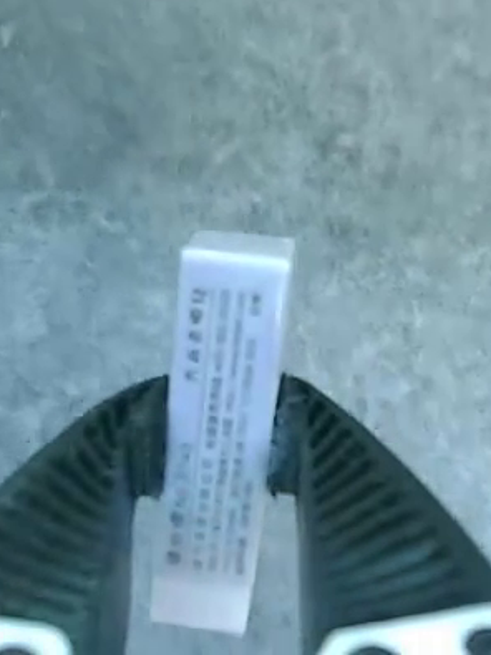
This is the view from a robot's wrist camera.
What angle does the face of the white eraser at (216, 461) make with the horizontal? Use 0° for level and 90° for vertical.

11 deg

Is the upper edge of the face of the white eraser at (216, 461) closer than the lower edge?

Yep

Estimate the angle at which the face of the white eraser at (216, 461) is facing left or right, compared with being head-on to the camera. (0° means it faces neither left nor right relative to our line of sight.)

Left by 5 deg

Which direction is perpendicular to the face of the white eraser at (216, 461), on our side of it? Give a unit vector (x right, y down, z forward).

x=-0.04, y=0.35, z=-0.94

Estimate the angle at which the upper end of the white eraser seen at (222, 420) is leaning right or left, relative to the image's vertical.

Right by 6 deg

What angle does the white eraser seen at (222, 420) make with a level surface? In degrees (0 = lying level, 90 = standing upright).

10 deg

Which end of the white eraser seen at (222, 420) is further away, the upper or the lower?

The lower end

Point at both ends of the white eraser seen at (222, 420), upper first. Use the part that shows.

(243, 233) and (198, 632)

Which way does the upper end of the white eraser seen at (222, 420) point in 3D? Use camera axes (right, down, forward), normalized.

x=0.11, y=-0.93, z=-0.36

